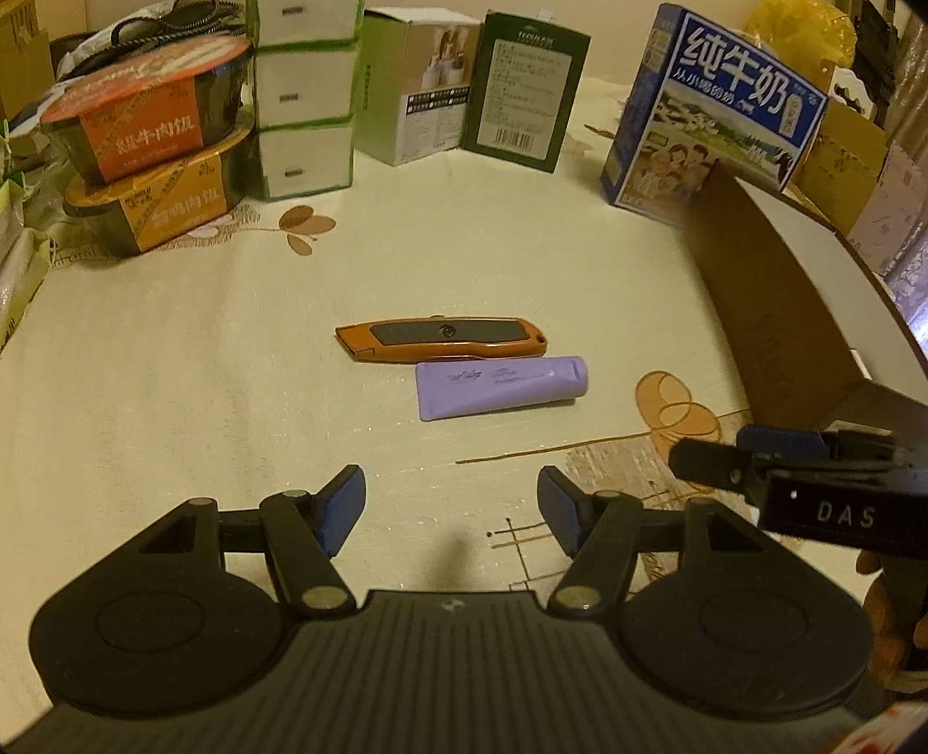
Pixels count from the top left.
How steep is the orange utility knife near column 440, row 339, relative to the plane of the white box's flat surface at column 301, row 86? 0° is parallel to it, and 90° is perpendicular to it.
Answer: 18 degrees.
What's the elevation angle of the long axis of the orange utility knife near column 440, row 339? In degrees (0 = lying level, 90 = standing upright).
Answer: 4 degrees.
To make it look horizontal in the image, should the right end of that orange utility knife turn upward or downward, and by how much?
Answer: Turn it downward by 2 degrees.
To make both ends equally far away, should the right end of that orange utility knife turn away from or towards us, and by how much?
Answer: Turn it towards us by 6 degrees.
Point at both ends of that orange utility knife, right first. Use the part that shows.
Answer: column 546, row 337 and column 335, row 343
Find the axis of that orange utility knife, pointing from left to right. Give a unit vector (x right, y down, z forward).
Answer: x=0.99, y=-0.04, z=0.15
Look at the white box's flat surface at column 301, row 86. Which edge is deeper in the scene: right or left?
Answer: The right edge.
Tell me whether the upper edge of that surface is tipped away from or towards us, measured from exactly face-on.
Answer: Towards us.
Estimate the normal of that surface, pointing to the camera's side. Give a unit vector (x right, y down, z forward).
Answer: x=0.41, y=0.78, z=-0.46
